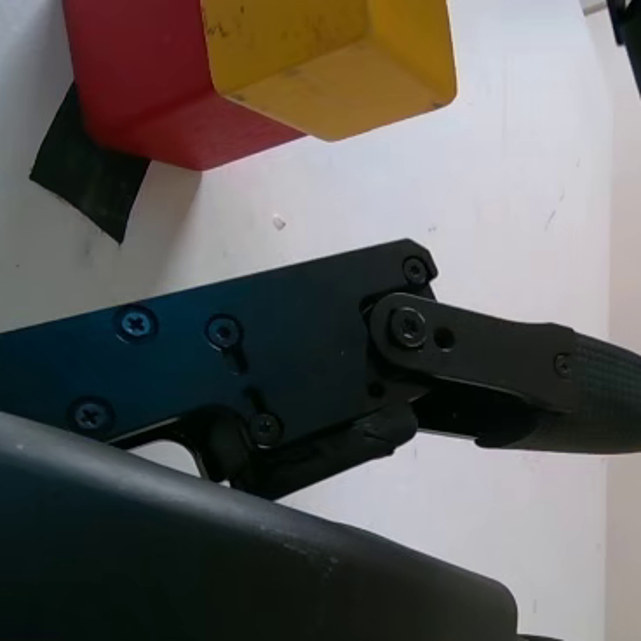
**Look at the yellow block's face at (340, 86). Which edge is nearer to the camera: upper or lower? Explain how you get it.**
Normal (right, down, forward): (0.09, 0.99, -0.14)
Result: the upper edge

